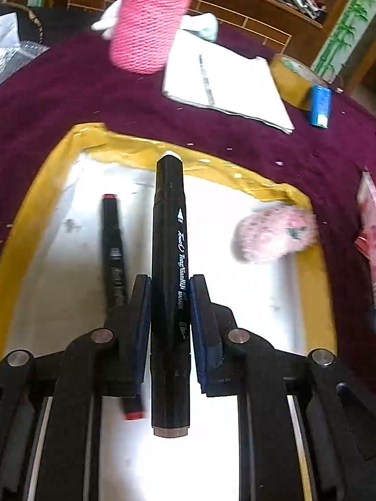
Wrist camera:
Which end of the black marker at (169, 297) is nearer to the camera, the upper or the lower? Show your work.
Ends: upper (168, 155); lower (170, 437)
Axis, lower to upper (right, down, forward): x=-0.04, y=-0.92, z=0.39
Result: Lower
